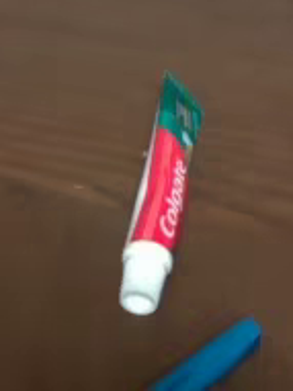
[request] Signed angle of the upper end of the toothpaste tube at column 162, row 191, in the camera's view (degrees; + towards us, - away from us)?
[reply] -46
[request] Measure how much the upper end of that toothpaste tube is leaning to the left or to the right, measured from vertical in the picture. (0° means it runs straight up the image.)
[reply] To the right by 12°
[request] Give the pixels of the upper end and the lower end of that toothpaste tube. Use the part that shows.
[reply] column 187, row 78 and column 135, row 314
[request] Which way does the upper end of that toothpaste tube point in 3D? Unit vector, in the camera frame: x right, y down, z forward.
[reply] (0.18, -0.70, 0.69)
